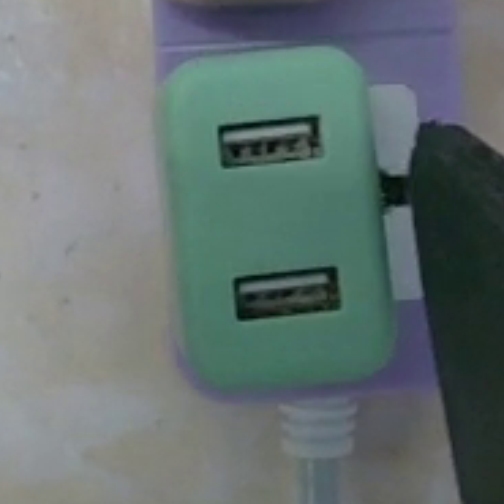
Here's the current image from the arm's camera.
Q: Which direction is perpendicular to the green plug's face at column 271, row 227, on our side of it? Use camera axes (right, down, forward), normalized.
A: (0.05, 0.09, -0.99)
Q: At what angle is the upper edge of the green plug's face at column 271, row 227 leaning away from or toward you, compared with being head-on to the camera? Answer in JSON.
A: {"direction": "toward", "degrees": 4}
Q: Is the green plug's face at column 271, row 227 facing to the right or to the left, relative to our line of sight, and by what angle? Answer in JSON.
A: {"direction": "right", "degrees": 4}
